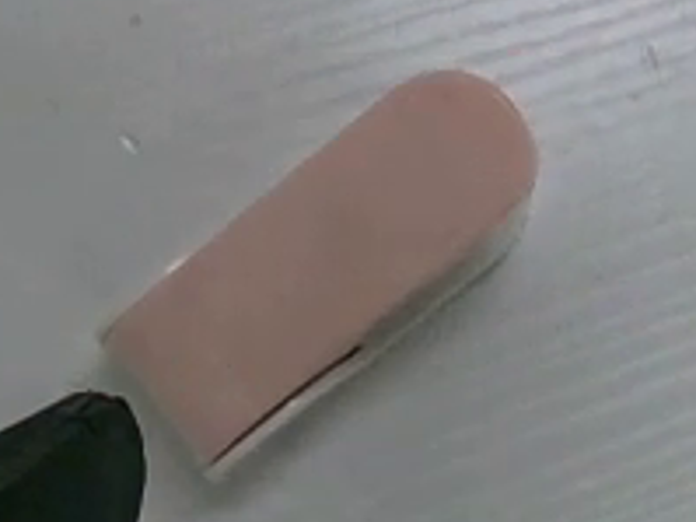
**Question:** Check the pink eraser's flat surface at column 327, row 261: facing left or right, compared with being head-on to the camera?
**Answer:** left

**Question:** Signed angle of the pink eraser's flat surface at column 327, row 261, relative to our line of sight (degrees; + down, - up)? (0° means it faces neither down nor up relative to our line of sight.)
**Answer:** 0

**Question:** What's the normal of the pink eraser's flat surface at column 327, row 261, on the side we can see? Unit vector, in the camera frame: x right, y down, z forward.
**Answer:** x=-0.25, y=0.00, z=-0.97

